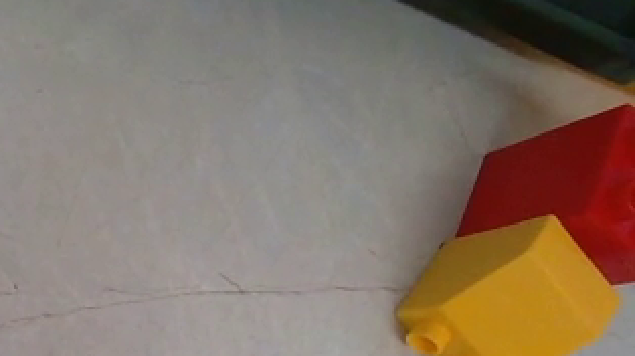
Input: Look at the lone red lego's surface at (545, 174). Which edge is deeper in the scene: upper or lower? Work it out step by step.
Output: Normal (right, down, forward): x=-0.73, y=-0.51, z=-0.46
Result: upper
